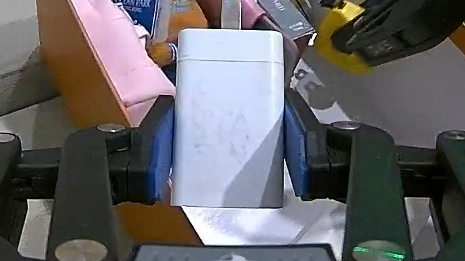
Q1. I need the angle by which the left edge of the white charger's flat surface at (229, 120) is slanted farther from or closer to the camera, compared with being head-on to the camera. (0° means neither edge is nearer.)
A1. 0°

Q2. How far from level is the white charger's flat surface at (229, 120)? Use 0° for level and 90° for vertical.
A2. 21°

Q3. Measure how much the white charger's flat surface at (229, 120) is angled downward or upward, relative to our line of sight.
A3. 8° up

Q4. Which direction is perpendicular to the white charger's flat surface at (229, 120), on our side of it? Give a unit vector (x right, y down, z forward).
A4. [0.01, -0.13, -0.99]

